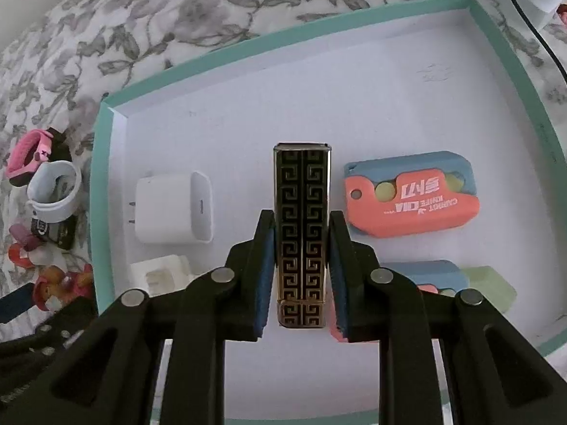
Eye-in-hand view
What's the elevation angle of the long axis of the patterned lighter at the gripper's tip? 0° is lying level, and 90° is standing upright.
22°
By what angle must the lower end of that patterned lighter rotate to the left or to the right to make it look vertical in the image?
Turn it 2° to the right
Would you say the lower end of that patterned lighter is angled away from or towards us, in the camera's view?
Away from us
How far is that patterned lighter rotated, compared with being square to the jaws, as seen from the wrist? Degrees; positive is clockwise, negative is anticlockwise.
1
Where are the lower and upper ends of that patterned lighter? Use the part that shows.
x=297, y=329 and x=303, y=142
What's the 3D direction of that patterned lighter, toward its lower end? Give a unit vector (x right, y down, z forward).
[-0.02, 0.97, 0.26]
